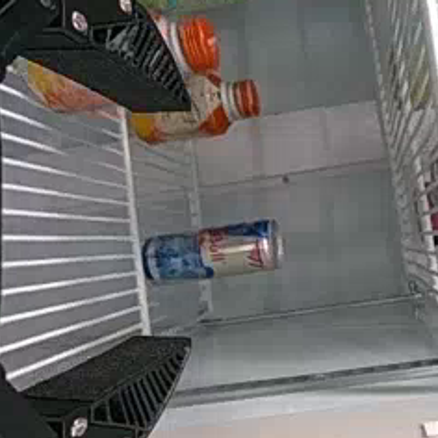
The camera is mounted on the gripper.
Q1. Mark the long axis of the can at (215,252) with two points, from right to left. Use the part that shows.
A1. (280,242) and (143,263)

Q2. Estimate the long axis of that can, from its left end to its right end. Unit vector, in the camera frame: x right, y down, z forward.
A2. x=0.93, y=-0.15, z=-0.35

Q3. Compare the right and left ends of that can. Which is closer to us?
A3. Right.

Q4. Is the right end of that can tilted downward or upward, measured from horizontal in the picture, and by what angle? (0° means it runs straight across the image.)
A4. 9° up.

